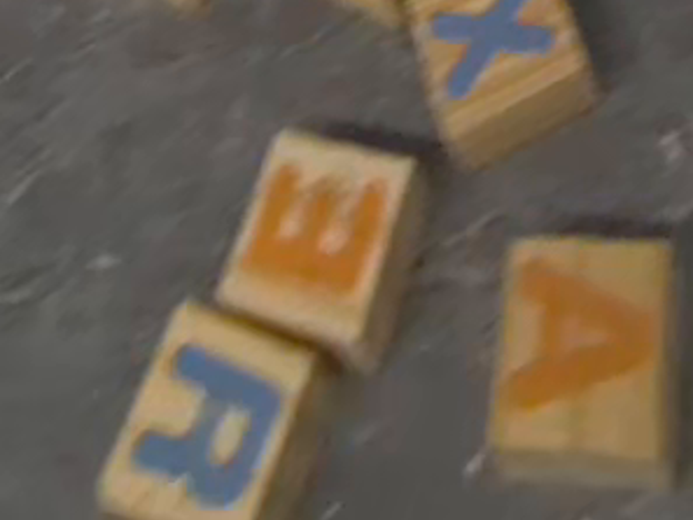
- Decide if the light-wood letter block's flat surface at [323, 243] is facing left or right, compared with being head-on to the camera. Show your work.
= Normal (right, down, forward): x=-0.32, y=-0.40, z=-0.86
Result: left
